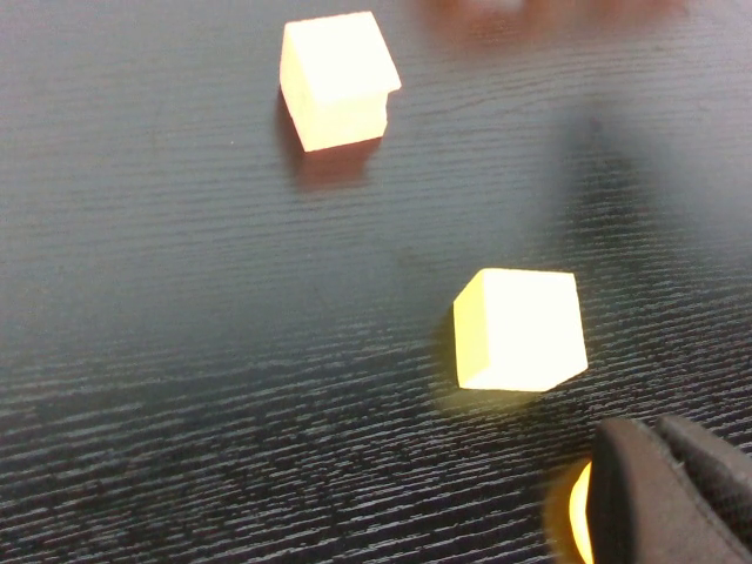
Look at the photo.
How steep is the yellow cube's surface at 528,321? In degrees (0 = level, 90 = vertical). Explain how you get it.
Normal (right, down, forward): [0.17, -0.36, -0.92]
Up: [0.19, -0.41, -0.89]
Result: 3°
